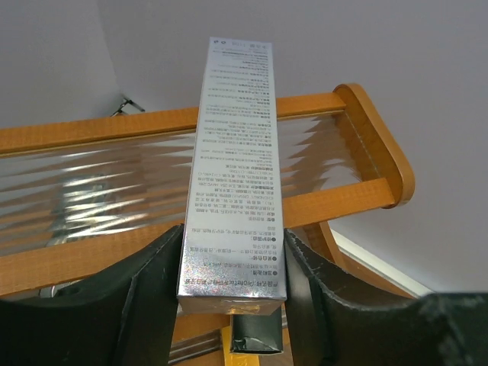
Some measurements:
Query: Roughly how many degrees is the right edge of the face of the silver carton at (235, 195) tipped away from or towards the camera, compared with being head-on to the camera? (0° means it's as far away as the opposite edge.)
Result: away from the camera by 4°
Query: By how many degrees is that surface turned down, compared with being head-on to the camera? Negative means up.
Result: -27
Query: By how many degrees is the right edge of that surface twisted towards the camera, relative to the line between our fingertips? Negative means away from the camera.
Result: -5
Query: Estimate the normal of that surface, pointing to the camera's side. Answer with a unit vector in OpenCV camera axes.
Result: [0.10, -0.50, -0.86]
